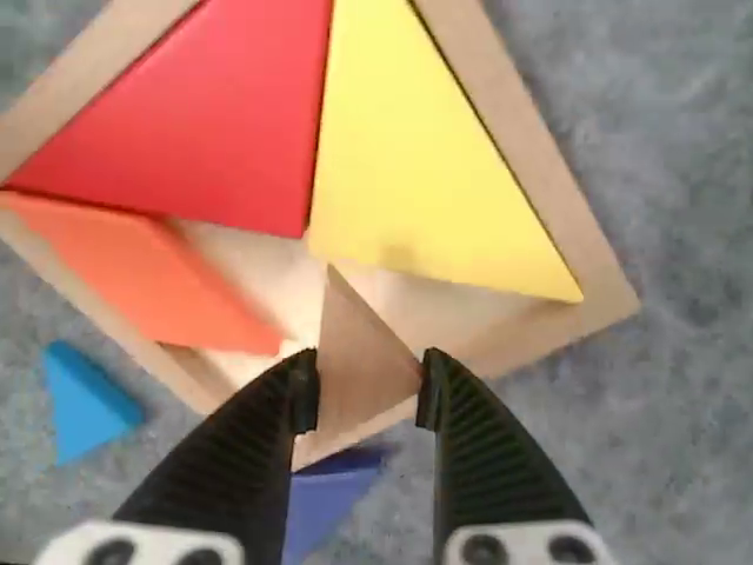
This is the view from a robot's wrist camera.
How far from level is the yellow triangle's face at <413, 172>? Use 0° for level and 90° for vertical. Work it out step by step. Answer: Normal (right, down, forward): [-0.02, 0.49, -0.87]
Up: [-0.02, 0.49, -0.87]
Result: 0°.
